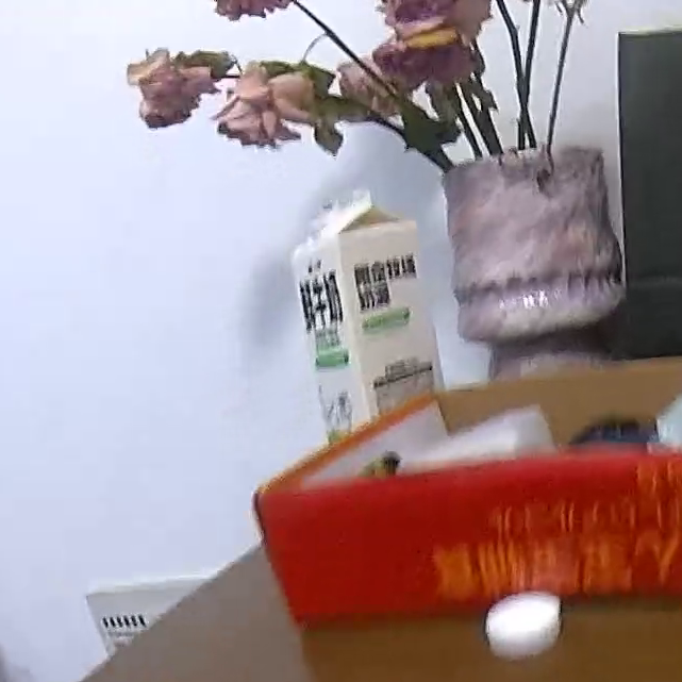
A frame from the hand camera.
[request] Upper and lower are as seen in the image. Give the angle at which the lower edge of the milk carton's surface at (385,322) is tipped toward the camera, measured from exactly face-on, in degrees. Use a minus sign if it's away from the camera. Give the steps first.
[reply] Normal (right, down, forward): [0.47, -0.08, -0.88]
Result: 6
